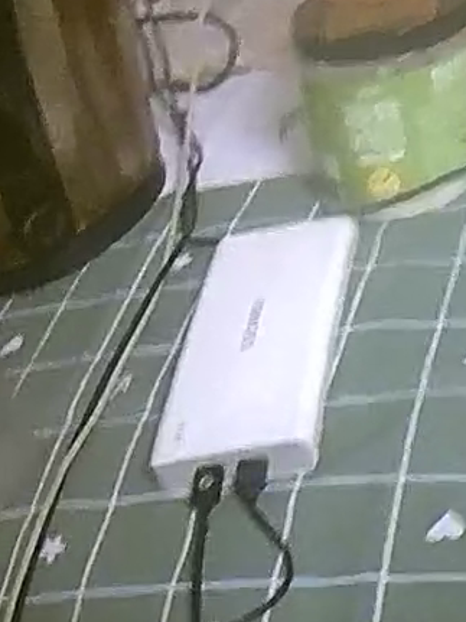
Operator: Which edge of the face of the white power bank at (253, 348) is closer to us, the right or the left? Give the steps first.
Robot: Normal (right, down, forward): [-0.28, -0.76, -0.59]
Result: right
